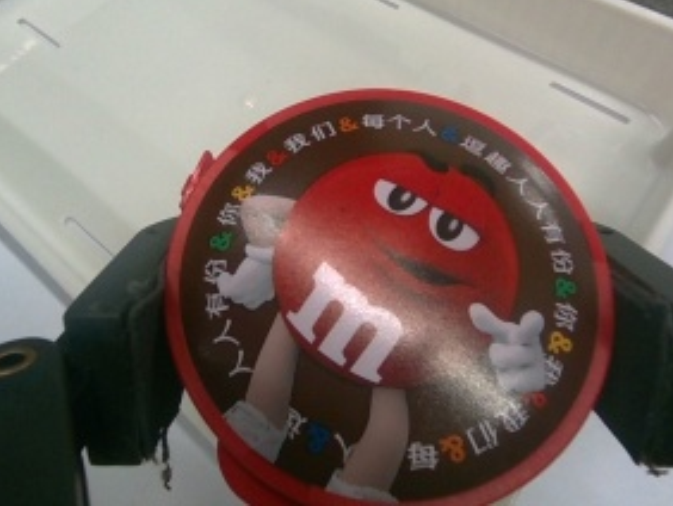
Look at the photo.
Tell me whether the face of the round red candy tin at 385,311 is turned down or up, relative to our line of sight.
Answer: up
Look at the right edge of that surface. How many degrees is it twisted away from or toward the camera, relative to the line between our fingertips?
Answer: 1° toward
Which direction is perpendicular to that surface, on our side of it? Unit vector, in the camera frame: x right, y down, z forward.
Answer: (0.01, -0.30, -0.95)
